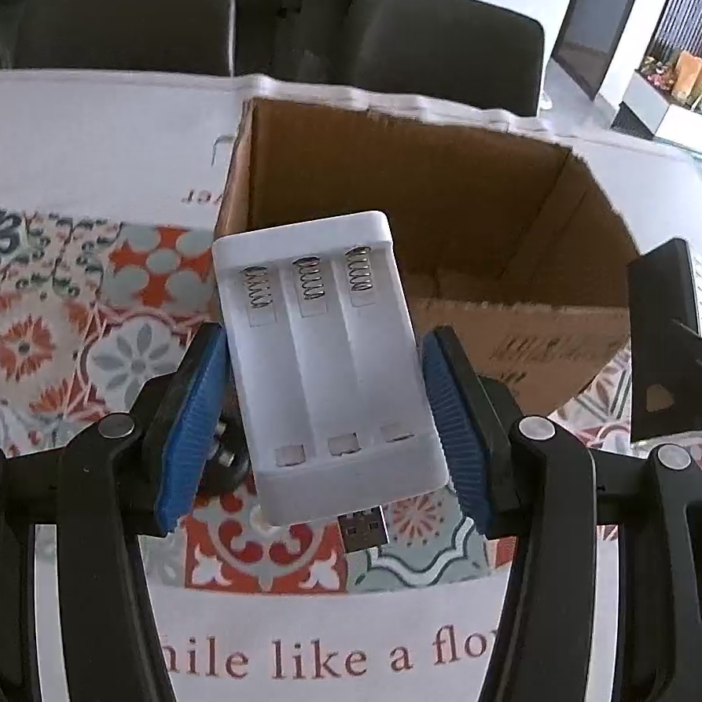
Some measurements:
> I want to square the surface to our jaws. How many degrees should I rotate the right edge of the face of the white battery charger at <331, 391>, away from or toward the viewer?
Turn it toward the viewer by 2°
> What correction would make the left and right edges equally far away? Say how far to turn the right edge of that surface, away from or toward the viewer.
Turn it toward the viewer by 4°
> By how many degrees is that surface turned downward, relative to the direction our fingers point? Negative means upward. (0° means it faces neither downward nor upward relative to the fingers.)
-37
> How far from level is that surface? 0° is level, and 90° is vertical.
26°
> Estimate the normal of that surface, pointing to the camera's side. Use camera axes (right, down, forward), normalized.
(0.11, -0.10, -0.99)
